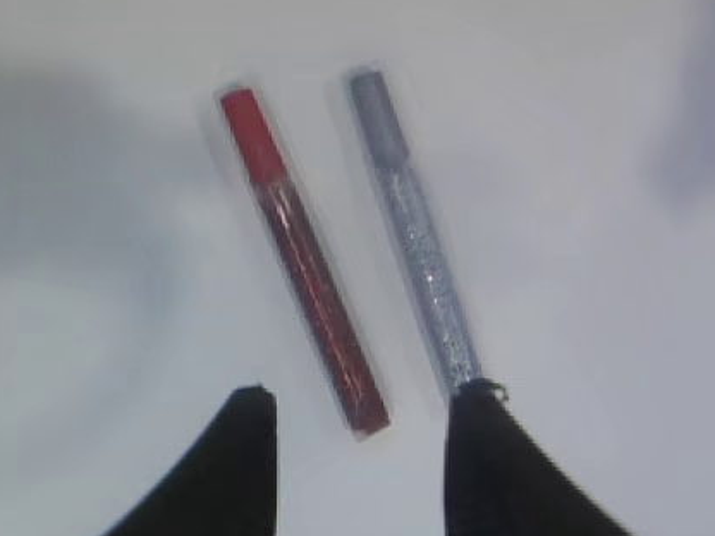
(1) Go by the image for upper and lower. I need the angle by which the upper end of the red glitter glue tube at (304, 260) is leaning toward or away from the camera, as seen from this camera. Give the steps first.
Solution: Ends: upper (234, 89); lower (374, 432)
Axis, lower to upper (right, down, forward): x=-0.38, y=-0.92, z=-0.06
Result: Toward by 2°.
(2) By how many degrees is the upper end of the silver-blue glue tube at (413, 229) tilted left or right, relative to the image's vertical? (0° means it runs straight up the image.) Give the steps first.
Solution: Ends: upper (362, 69); lower (466, 391)
Result: Left by 18°.
